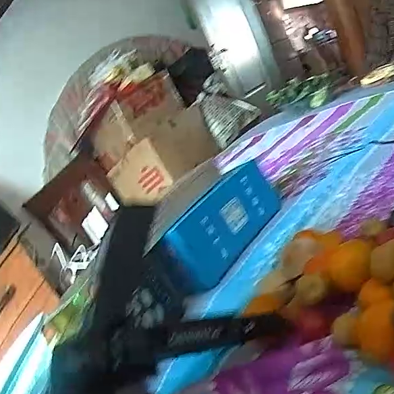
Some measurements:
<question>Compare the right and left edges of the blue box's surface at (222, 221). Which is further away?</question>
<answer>right</answer>
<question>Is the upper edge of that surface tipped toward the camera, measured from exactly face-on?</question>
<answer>nope</answer>
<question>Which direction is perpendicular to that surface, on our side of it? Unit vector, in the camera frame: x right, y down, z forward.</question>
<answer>[0.58, -0.32, -0.75]</answer>
